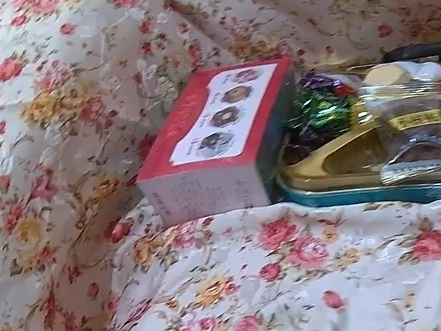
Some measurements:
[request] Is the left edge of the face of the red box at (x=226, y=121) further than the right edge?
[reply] Yes.
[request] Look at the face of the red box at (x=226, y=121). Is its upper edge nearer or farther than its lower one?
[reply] Farther.
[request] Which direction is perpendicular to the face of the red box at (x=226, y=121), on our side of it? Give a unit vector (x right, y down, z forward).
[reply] [-0.34, -0.70, -0.63]
